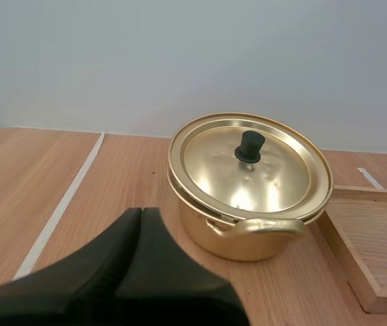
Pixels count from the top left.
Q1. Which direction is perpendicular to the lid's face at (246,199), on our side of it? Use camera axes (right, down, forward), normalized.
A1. x=0.13, y=-0.74, z=-0.66

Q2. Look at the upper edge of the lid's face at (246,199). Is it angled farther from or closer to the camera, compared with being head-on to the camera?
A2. Farther

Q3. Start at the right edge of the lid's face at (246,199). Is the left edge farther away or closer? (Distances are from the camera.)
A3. Closer

